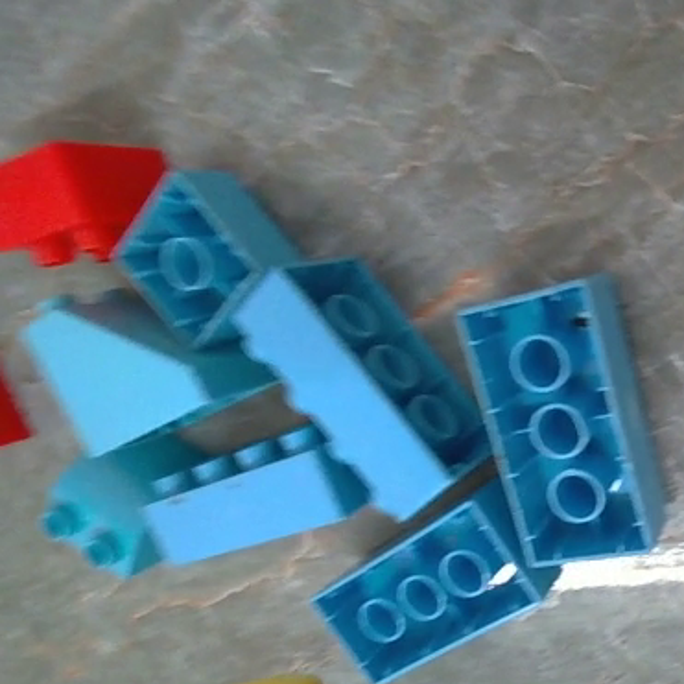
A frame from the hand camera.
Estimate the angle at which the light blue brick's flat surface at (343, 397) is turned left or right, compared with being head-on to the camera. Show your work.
Normal (right, down, forward): (-0.57, 0.18, -0.80)
Result: 36° left
